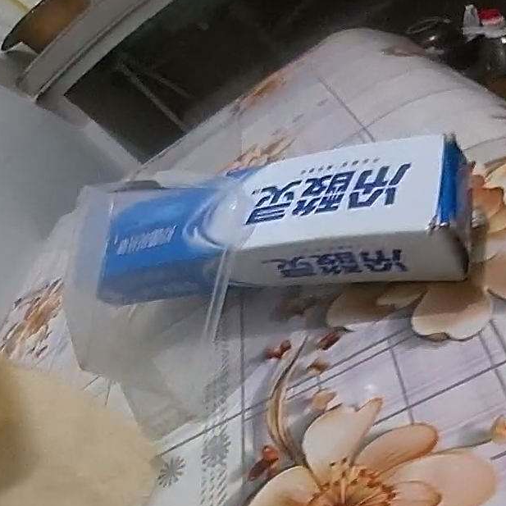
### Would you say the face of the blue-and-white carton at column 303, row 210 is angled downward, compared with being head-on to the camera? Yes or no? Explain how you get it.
Normal (right, down, forward): [-0.58, -0.53, -0.62]
Result: No

